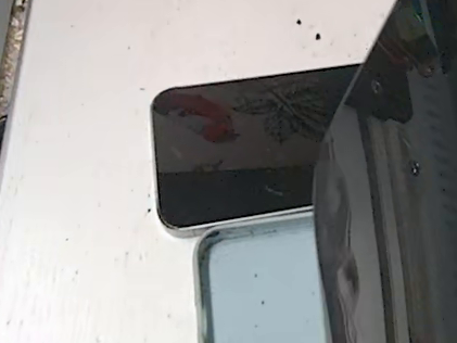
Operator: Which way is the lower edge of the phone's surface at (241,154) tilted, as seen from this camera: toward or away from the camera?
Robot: toward
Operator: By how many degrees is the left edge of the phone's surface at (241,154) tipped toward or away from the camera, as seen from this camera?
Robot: away by 5 degrees
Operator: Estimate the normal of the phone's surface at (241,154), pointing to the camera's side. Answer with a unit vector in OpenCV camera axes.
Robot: [-0.09, -0.47, -0.88]
